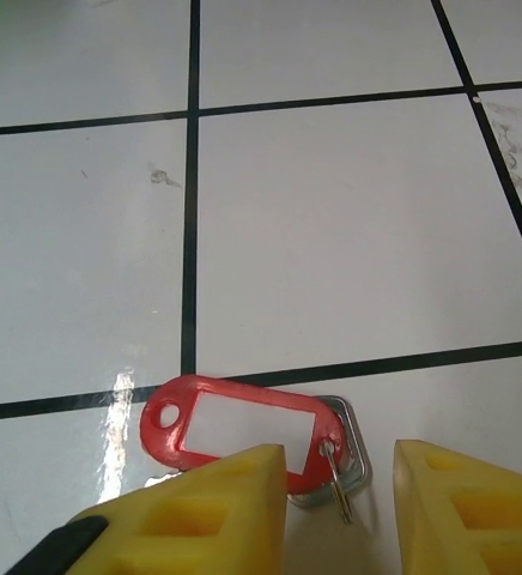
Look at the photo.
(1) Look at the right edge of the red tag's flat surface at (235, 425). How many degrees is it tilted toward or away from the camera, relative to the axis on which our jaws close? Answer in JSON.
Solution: {"direction": "away", "degrees": 1}
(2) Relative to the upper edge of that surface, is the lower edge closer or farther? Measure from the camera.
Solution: Closer
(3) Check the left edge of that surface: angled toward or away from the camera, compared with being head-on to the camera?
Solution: Away
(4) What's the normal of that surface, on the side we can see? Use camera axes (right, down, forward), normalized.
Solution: [-0.13, -0.49, -0.86]
